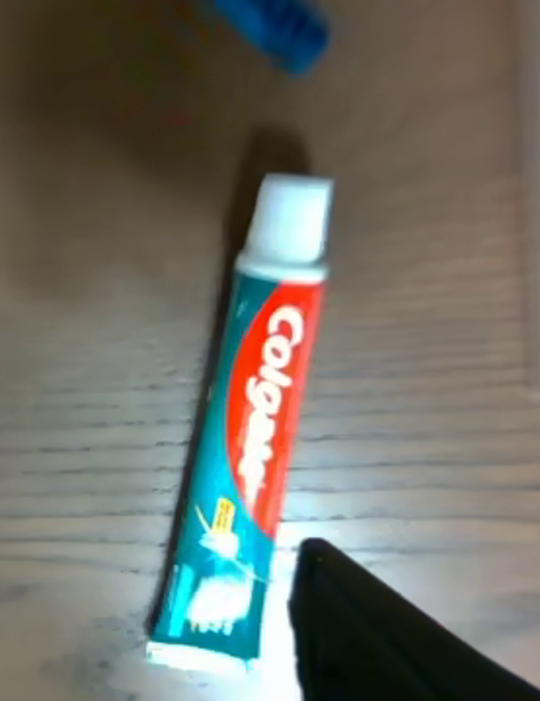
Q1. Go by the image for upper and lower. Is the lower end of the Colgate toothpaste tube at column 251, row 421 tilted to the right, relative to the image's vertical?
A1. nope

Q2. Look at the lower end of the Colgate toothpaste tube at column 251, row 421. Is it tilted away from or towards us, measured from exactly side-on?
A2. away from us

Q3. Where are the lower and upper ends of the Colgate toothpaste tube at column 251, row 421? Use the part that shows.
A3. column 197, row 675 and column 302, row 177

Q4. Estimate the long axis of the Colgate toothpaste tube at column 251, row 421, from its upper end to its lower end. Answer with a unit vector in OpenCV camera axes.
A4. [-0.19, 0.95, 0.23]

